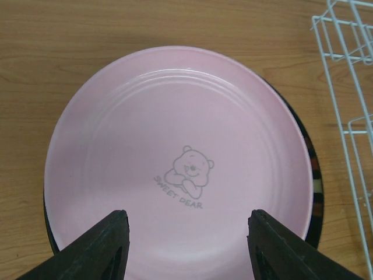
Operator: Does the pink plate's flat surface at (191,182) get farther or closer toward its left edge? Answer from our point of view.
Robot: closer
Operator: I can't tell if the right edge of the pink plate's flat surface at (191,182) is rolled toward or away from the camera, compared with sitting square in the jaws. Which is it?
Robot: away
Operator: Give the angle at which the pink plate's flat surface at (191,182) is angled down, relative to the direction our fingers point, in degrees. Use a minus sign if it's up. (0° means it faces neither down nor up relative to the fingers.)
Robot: -38
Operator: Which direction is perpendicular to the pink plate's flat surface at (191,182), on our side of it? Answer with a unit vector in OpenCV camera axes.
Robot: (0.27, -0.23, -0.93)
